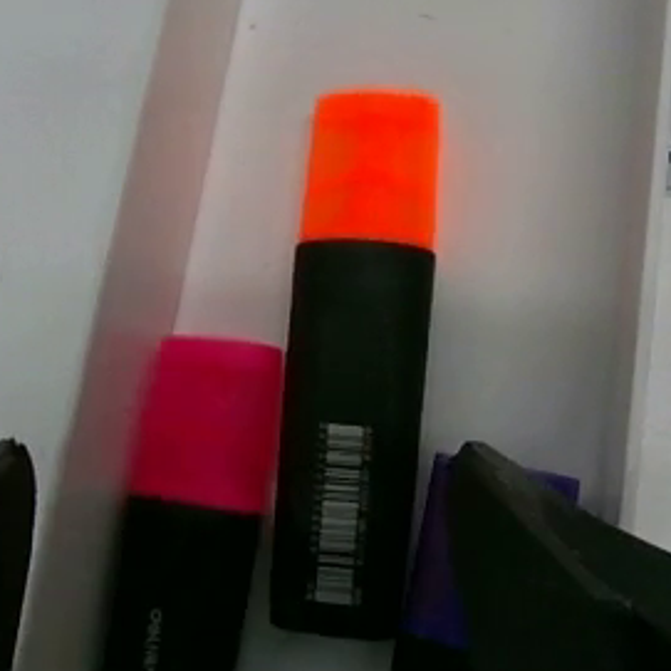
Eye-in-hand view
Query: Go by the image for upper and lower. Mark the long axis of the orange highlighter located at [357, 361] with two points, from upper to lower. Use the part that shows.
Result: [385, 91] and [328, 635]
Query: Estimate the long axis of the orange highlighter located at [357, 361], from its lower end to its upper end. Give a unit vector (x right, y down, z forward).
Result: [0.11, -0.99, 0.12]
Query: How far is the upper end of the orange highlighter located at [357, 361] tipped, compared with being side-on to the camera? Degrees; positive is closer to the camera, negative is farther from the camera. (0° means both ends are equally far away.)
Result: -6
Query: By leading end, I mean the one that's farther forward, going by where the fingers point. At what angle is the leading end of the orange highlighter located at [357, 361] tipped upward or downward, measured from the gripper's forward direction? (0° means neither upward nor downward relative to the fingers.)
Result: Upward by 34 deg.
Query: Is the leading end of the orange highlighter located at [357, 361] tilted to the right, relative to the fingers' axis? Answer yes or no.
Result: Yes.
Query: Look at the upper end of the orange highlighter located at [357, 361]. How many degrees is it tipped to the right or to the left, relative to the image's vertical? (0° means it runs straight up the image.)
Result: To the right by 6 deg.
